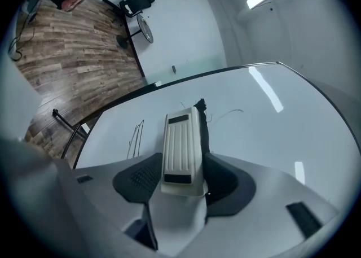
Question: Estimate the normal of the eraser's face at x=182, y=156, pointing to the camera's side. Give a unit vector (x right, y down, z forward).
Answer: [-0.36, -0.39, -0.85]

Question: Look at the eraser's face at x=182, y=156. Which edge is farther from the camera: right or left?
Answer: left

